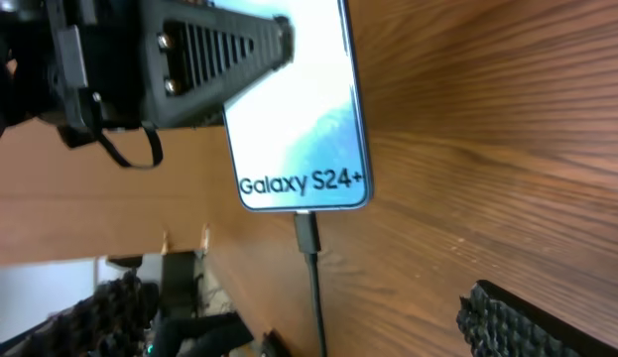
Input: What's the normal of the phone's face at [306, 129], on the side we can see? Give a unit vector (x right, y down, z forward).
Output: [-0.49, 0.18, -0.85]
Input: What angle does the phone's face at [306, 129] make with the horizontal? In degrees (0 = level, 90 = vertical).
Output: 29 degrees
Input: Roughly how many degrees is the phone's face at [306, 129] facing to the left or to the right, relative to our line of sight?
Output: left by 30 degrees
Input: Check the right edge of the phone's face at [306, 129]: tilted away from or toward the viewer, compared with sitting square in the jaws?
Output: toward
